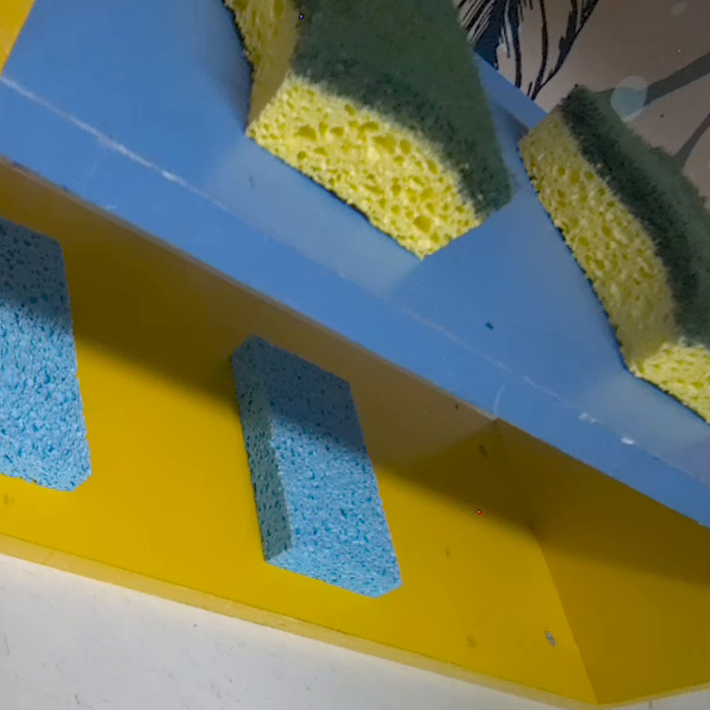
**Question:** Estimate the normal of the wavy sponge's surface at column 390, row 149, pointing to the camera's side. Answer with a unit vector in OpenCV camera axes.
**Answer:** [0.20, 0.70, -0.69]

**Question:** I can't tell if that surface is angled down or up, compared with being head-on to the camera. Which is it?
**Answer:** Down.

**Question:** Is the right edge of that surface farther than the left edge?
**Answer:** Yes.

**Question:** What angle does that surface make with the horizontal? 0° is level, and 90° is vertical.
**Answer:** 89 degrees.

